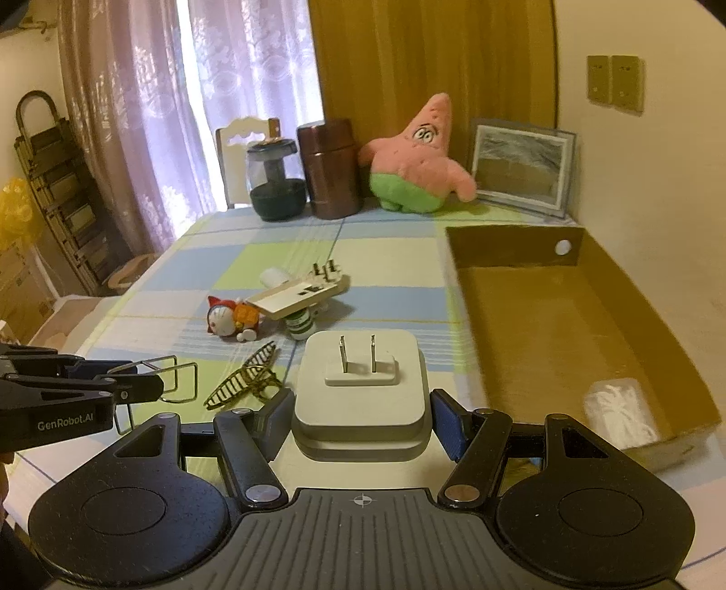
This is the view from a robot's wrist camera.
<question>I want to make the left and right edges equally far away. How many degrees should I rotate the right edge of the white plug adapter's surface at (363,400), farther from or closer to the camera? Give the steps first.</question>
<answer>Normal (right, down, forward): [-0.07, -0.78, -0.62]
Result: turn it 5° farther from the camera</answer>
